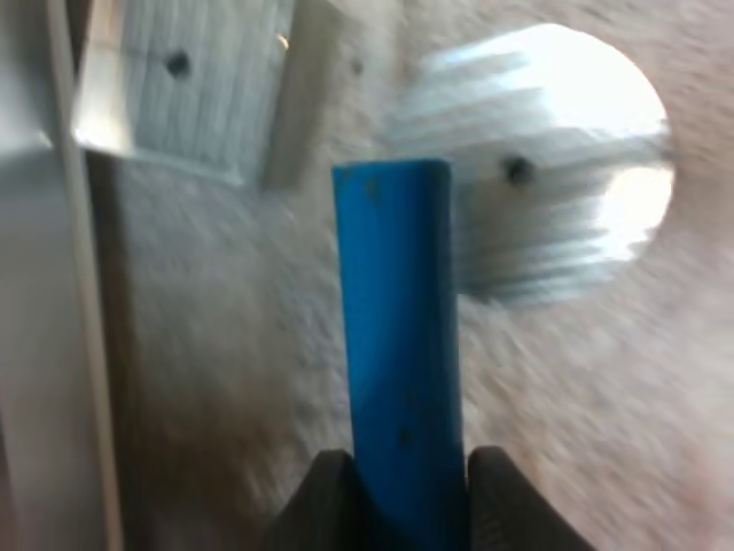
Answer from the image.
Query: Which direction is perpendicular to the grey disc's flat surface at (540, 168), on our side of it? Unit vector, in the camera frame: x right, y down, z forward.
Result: x=-0.25, y=0.22, z=-0.94
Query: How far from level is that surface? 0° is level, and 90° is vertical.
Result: 1°.
